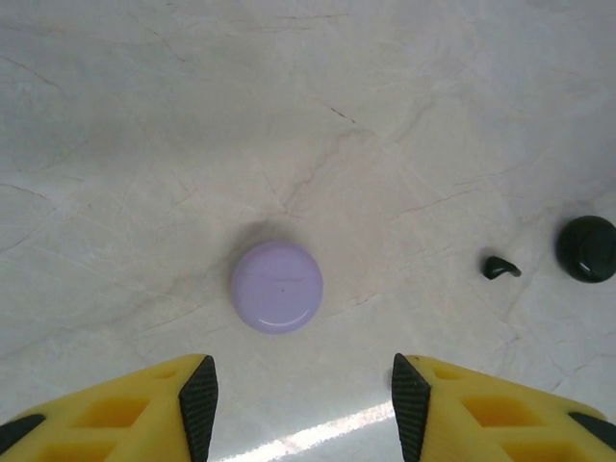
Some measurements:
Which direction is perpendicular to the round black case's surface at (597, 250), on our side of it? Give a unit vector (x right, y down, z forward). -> x=0.25, y=-0.06, z=-0.97
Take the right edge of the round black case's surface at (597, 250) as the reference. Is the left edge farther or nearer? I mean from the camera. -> Nearer
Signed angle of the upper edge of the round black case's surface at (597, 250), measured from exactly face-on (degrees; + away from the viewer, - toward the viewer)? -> 2
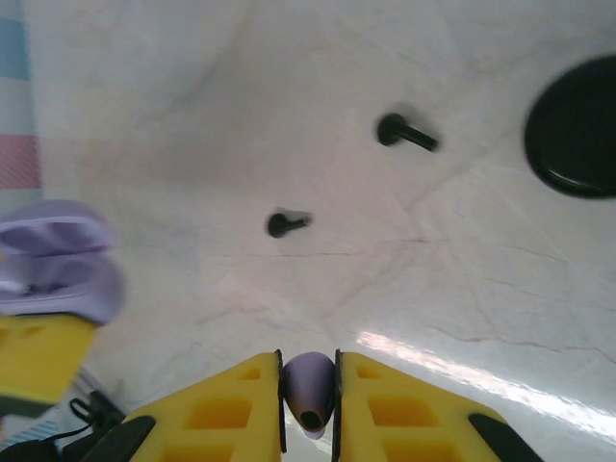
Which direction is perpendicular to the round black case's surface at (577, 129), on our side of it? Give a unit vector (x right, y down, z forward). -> x=-0.70, y=0.07, z=-0.72
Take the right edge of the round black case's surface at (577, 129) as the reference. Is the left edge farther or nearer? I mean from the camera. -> Farther
